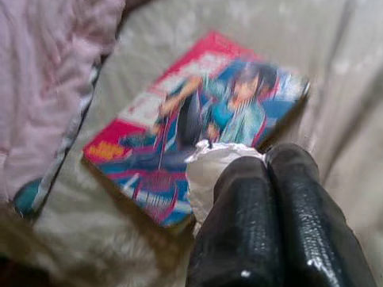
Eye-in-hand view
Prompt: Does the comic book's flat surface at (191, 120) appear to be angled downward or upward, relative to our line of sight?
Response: up

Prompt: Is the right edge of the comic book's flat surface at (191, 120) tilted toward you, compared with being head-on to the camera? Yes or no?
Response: yes

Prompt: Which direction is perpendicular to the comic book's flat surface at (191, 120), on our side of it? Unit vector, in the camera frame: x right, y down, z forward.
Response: [-0.25, -0.51, -0.82]

